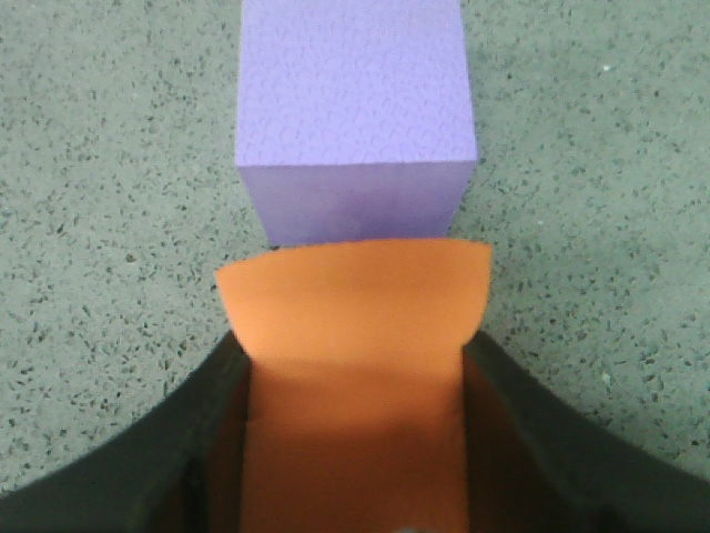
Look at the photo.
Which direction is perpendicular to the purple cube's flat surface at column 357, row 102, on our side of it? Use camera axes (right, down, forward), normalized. [-0.02, -0.31, -0.95]
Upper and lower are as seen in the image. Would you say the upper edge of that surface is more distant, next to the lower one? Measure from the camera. Yes
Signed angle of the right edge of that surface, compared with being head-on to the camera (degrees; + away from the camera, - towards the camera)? -1
